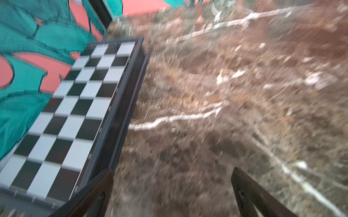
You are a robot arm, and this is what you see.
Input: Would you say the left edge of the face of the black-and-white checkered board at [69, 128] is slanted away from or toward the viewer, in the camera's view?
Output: away from the viewer
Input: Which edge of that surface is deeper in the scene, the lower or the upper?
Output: the upper edge
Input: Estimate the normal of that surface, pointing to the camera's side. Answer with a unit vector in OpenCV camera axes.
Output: x=-0.16, y=-0.47, z=-0.86
